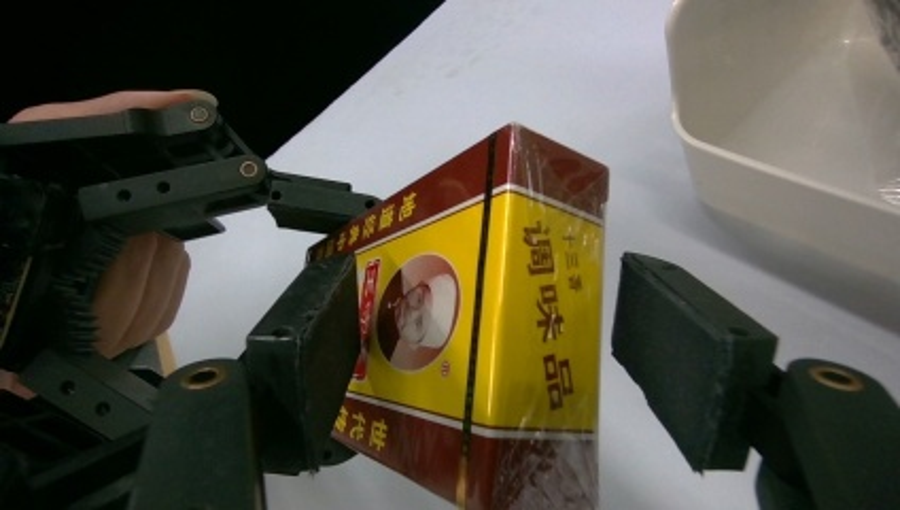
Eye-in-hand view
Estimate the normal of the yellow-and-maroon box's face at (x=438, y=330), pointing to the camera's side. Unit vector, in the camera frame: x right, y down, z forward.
x=-0.85, y=-0.20, z=-0.49
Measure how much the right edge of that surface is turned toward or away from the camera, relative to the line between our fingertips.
toward by 59 degrees
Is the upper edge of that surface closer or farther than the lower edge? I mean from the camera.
farther
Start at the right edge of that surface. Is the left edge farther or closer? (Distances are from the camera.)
farther
